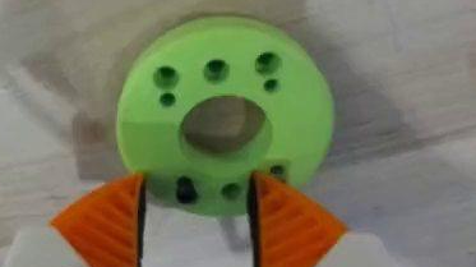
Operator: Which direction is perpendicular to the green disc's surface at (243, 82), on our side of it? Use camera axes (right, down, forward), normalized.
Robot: (0.10, 0.49, -0.87)
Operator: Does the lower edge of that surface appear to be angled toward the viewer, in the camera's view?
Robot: no
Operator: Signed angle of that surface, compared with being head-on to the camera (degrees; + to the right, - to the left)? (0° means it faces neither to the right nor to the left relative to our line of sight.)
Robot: 7
